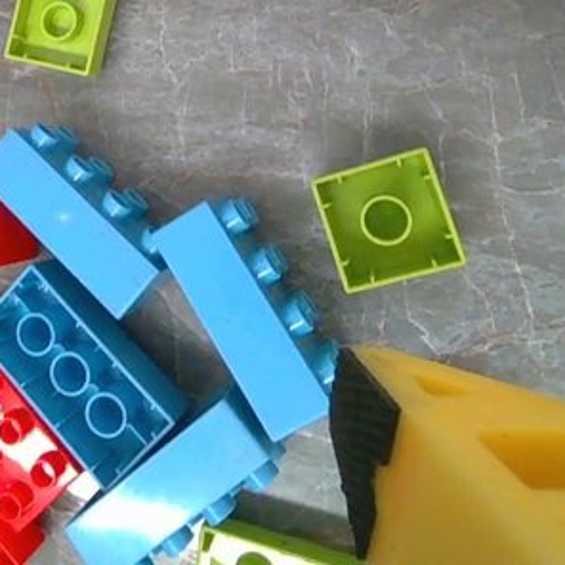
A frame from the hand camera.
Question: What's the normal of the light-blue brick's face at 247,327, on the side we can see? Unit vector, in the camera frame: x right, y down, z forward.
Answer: [-0.13, 0.15, -0.98]

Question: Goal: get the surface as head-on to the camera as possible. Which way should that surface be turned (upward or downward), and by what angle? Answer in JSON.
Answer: {"turn": "up", "degrees": 12}

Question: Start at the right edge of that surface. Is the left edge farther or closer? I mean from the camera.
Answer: farther

